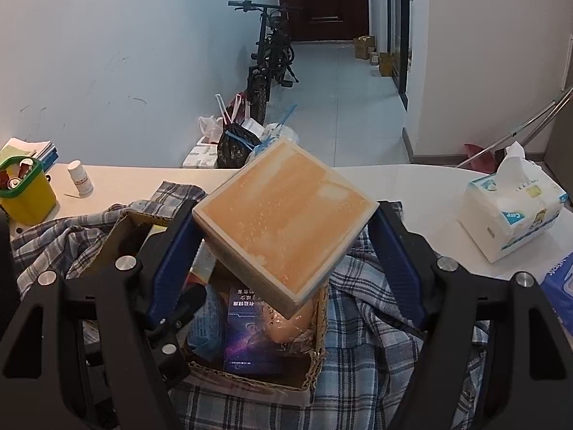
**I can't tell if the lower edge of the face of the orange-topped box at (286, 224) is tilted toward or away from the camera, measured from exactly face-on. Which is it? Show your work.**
Normal (right, down, forward): (0.04, -0.40, -0.91)
Result: Toward the camera.

